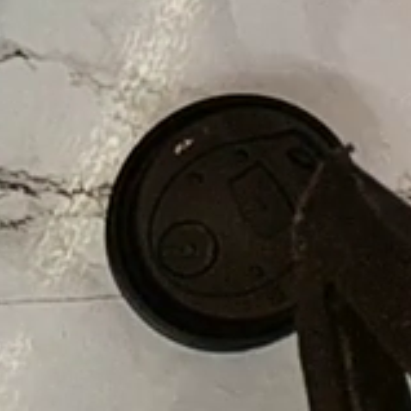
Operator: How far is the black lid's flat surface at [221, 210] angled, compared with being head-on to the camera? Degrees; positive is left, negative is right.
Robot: -4
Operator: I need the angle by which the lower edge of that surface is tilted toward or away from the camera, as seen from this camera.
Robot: 7° toward the camera
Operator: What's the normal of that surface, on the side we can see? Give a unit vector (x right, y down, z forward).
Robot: [0.06, -0.13, -0.99]
